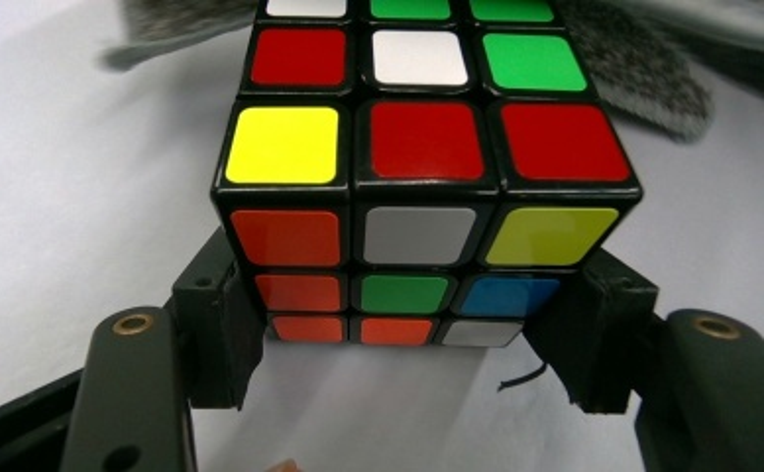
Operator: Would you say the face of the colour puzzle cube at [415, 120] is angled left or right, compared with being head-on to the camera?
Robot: Right
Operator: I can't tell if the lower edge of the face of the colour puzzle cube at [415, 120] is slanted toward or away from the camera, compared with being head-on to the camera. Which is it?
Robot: Toward
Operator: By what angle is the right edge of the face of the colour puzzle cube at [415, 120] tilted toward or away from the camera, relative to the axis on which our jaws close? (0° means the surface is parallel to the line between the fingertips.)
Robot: 0 degrees
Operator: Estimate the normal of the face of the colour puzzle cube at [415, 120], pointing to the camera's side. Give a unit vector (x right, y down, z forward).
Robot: (0.07, -0.51, -0.86)
